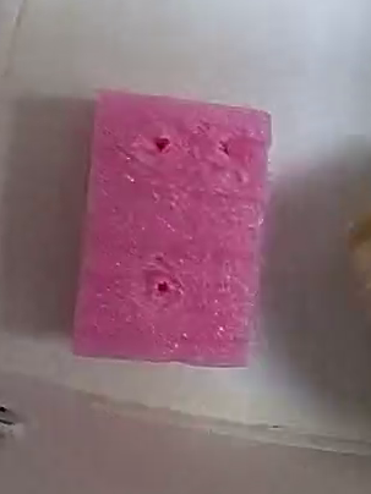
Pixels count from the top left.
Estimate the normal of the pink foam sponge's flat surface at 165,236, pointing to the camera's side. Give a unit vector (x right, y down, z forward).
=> [0.16, 0.08, -0.98]
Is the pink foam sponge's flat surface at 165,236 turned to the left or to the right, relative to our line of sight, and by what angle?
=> 8° right
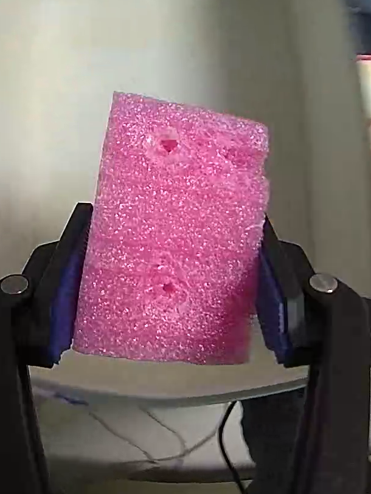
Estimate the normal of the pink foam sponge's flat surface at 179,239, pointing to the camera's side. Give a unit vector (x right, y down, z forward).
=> [0.19, -0.03, -0.98]
